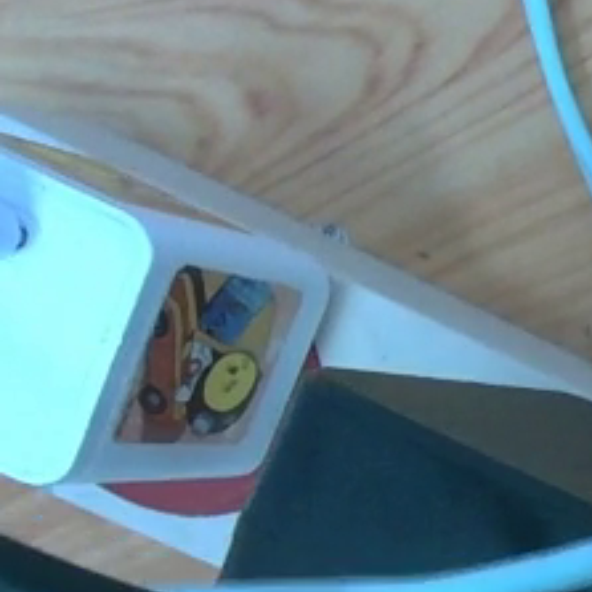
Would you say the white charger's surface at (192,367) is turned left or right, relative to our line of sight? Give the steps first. Normal (right, down, forward): x=0.77, y=0.40, z=-0.49
Result: right
